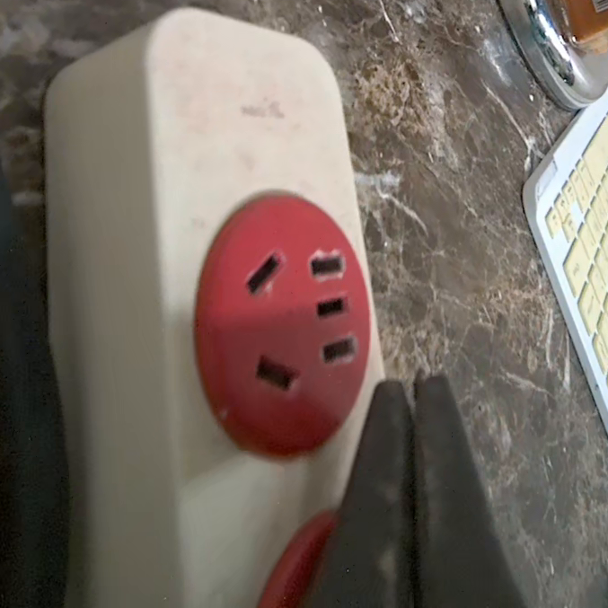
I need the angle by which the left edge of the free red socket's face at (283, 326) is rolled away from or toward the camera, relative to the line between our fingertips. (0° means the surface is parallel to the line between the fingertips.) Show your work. Normal (right, down, forward): x=0.63, y=-0.12, z=-0.77
Line between the fingertips: x=0.99, y=0.02, z=-0.16
Result: Toward the camera by 48 degrees.
